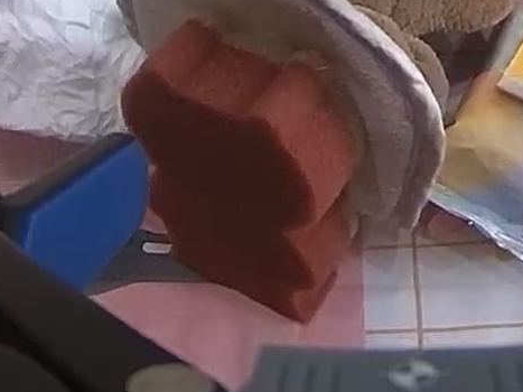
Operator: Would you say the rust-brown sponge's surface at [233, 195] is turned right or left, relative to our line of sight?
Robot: Left
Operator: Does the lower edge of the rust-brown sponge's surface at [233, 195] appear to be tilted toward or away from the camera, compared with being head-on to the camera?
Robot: Away from the camera
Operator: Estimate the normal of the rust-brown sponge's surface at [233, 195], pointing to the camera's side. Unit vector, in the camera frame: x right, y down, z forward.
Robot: (-0.49, 0.72, -0.49)
